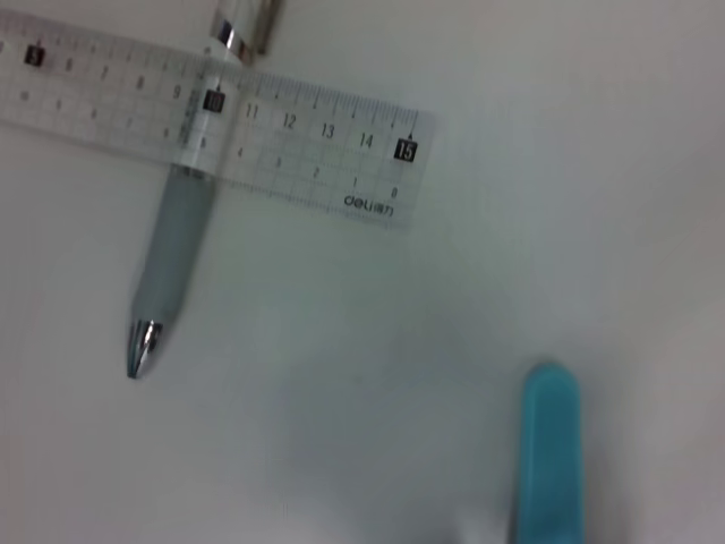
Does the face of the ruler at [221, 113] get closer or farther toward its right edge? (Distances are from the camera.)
closer
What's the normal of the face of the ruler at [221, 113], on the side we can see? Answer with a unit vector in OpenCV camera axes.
[-0.15, -0.05, -0.99]
